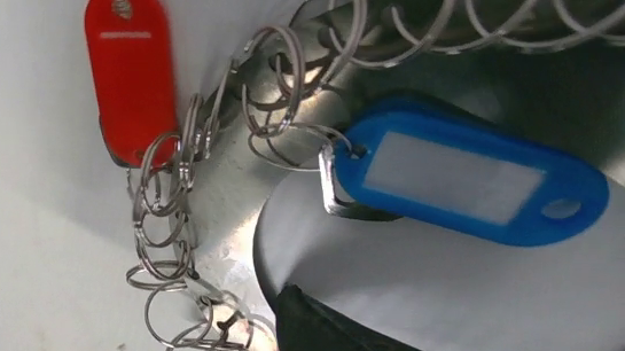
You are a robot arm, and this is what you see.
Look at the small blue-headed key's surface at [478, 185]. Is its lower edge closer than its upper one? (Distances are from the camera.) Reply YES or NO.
NO
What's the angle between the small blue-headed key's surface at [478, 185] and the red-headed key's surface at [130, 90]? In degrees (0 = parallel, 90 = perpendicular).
14°
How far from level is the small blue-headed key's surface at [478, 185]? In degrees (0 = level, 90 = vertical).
4°
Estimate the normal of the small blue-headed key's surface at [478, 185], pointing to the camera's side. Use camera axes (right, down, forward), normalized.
[-0.15, 0.52, -0.84]
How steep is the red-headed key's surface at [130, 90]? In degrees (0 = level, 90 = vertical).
18°
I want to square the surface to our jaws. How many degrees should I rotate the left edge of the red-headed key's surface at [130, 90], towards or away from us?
turn it towards us by 12°
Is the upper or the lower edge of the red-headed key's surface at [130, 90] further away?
lower
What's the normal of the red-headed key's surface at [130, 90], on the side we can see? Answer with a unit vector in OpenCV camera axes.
[0.08, 0.48, -0.87]
